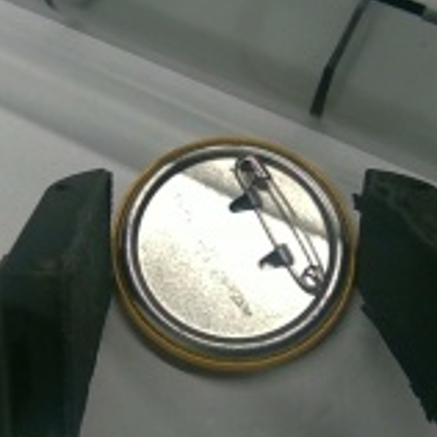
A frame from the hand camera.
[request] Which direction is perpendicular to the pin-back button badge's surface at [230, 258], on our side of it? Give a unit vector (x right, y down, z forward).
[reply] x=0.02, y=-0.33, z=-0.94
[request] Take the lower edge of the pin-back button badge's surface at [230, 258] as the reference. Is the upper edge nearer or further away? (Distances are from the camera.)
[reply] Further away
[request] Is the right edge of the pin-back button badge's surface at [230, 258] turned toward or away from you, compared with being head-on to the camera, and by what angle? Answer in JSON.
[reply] {"direction": "away", "degrees": 2}
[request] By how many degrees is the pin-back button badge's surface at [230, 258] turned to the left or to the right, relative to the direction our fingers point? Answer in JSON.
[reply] {"direction": "left", "degrees": 4}
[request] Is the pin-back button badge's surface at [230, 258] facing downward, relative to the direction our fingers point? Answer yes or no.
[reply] No
